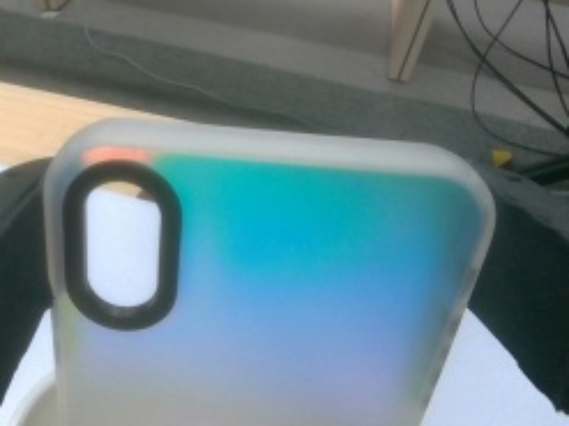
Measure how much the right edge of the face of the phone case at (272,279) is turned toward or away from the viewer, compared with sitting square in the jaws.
toward by 1 deg
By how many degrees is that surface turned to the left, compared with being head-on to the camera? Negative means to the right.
-7
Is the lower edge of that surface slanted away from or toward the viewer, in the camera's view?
away
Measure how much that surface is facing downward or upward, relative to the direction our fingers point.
down by 6 deg
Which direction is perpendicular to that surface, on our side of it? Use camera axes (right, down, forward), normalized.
x=0.13, y=0.51, z=-0.85
